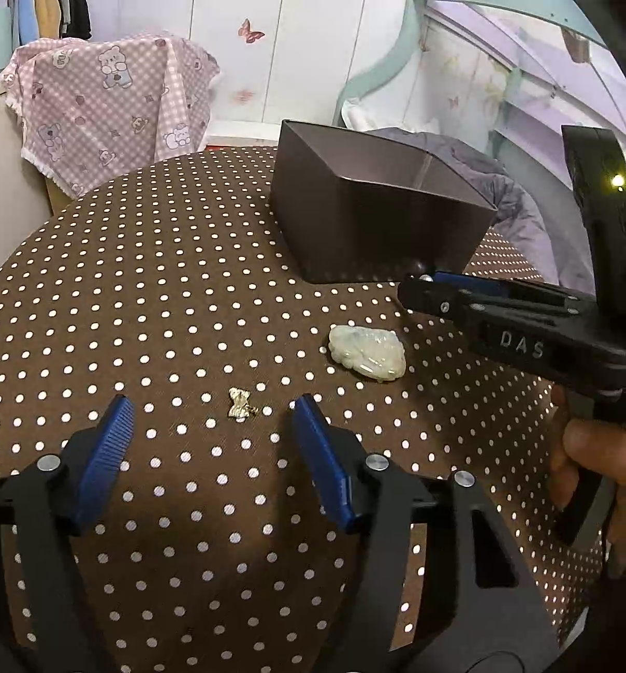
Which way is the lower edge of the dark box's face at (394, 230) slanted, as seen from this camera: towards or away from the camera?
away from the camera

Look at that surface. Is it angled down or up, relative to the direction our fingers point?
down

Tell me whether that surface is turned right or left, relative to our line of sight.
right

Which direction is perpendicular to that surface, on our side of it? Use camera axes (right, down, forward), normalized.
[0.31, 0.80, -0.51]

